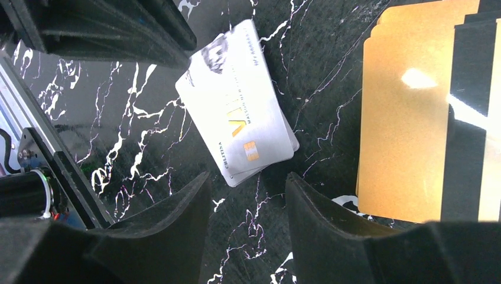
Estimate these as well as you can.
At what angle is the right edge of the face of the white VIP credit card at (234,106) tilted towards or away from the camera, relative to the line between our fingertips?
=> towards by 30°
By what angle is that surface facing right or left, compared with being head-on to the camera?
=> left by 32°
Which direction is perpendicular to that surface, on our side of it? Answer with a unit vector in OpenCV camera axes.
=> x=-0.48, y=0.11, z=-0.87
